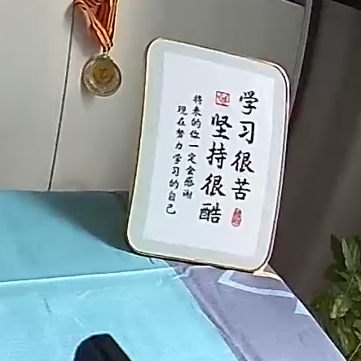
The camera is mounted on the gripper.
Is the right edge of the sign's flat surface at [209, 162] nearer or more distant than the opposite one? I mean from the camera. More distant
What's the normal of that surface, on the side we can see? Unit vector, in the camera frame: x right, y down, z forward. (0.32, 0.00, -0.95)
